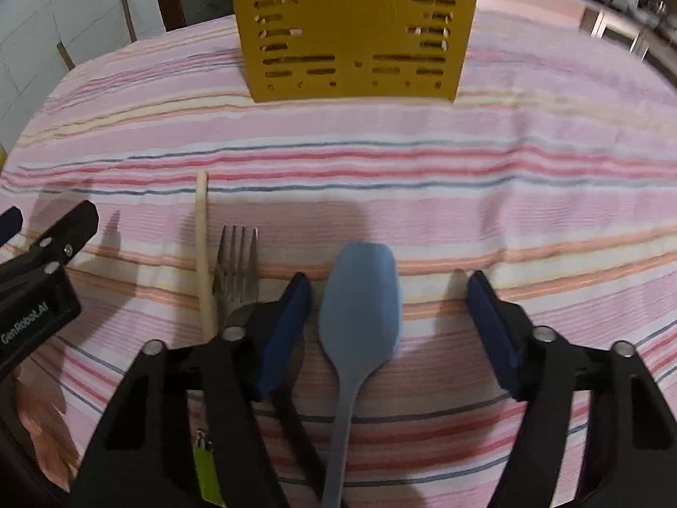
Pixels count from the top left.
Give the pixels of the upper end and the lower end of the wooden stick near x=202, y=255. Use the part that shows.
x=202, y=169 and x=211, y=340
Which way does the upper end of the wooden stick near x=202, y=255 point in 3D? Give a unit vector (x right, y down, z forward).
[-0.27, -0.87, 0.41]
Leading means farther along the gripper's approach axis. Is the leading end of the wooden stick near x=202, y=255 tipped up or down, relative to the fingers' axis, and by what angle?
41° up.
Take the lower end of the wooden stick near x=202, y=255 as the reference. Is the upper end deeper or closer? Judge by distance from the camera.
Deeper.
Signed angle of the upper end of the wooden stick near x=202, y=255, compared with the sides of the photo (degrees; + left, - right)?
3
